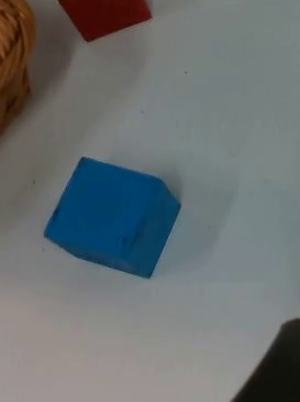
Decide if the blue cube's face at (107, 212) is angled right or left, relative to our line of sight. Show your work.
Normal (right, down, forward): x=-0.28, y=-0.34, z=-0.90
Result: left

